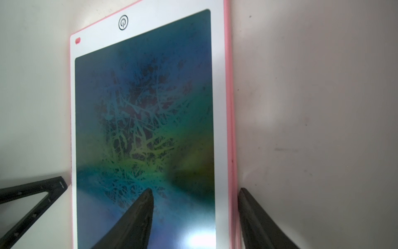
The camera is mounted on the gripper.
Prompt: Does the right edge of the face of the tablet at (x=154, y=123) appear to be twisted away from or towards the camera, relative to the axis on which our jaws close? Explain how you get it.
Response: Normal (right, down, forward): (-0.33, 0.06, -0.94)
Line between the fingertips: (1.00, 0.01, 0.02)
Result: towards

